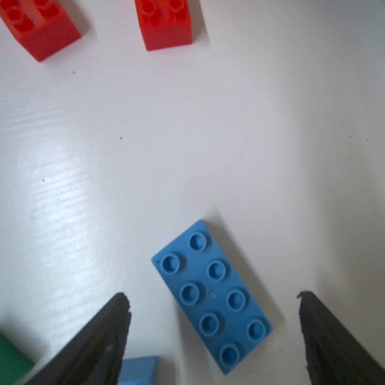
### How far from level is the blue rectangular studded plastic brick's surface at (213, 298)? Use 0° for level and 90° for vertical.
1 degree

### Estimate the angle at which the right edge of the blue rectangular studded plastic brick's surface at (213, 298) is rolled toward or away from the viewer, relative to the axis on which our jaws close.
4 degrees away from the viewer

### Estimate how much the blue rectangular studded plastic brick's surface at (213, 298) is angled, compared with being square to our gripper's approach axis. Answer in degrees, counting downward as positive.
-36

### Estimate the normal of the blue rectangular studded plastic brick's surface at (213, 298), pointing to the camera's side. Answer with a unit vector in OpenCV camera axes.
[-0.01, -0.12, -0.99]

